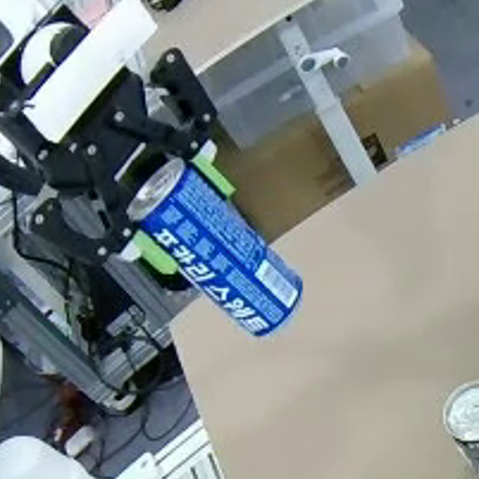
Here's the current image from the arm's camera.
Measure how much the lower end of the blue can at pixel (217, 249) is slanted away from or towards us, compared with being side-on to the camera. Away from us by 22 degrees.
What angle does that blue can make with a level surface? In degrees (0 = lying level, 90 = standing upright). 75 degrees.
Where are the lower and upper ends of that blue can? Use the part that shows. (286, 319) and (149, 178)
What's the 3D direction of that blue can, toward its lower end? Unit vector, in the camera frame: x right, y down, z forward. [0.65, 0.66, 0.38]
